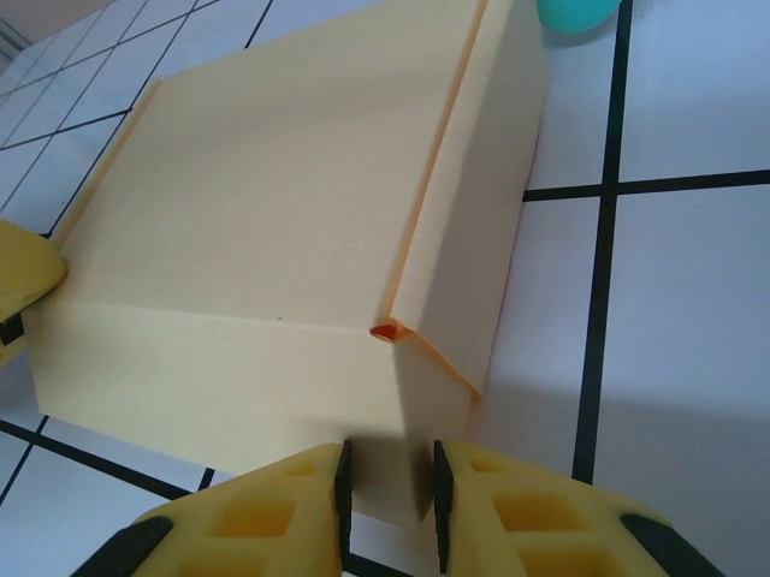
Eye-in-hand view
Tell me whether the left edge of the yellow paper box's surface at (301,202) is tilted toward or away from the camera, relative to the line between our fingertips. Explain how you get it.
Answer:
Normal (right, down, forward): [-0.46, -0.47, -0.75]
Line between the fingertips: [1.00, -0.02, -0.01]
Result: away
